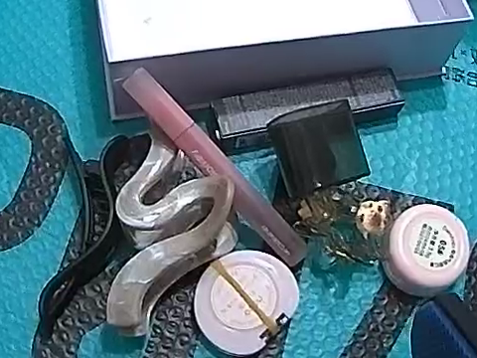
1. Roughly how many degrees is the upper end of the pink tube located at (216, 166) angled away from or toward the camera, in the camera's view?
toward the camera by 6°
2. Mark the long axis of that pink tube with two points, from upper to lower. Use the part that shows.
(129, 75) and (304, 258)
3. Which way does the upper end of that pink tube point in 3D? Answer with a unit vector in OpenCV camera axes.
x=-0.68, y=-0.72, z=-0.13
